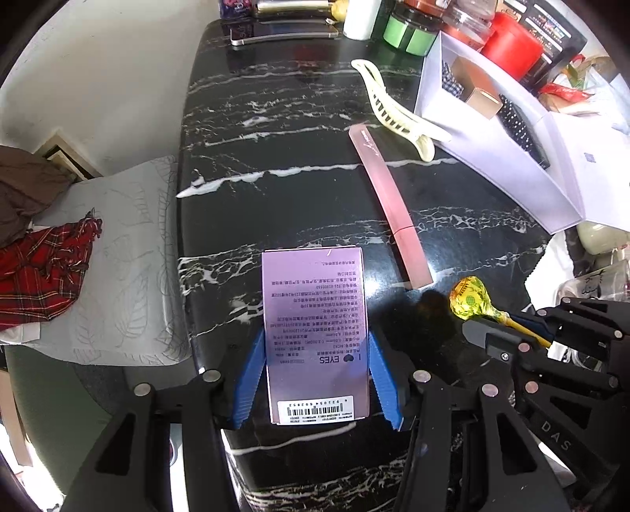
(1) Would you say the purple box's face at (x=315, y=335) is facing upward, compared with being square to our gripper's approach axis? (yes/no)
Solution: yes
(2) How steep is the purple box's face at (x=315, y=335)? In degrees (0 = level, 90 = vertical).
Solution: 4°
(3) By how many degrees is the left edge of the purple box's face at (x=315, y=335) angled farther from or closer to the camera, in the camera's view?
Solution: 2° closer to the camera
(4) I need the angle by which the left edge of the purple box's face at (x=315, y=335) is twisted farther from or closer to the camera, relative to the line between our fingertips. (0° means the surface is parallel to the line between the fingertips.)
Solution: 1° closer to the camera
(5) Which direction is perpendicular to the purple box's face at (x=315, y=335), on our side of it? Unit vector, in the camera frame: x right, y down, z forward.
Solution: x=0.04, y=-0.23, z=-0.97
